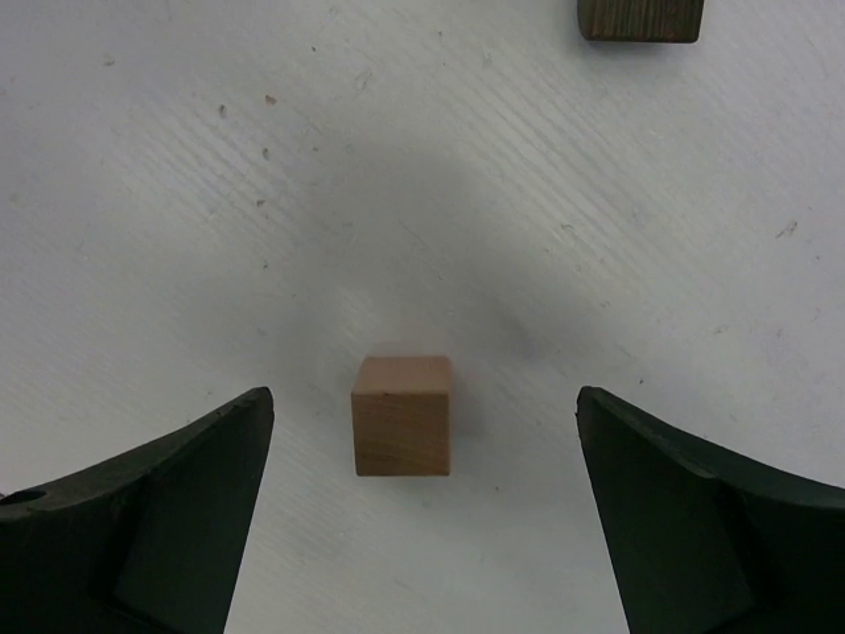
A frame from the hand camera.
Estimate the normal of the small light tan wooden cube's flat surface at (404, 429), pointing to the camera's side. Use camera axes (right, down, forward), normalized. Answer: (-0.03, 0.24, -0.97)
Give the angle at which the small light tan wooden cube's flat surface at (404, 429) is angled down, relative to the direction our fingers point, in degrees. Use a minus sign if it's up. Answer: -35
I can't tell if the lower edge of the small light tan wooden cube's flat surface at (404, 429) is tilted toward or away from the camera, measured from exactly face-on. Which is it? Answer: away
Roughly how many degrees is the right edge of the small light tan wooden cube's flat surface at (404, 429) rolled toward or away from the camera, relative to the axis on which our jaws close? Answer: 1 degree toward
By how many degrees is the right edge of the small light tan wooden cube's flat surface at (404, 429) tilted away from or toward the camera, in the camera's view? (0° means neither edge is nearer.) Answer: 4 degrees toward
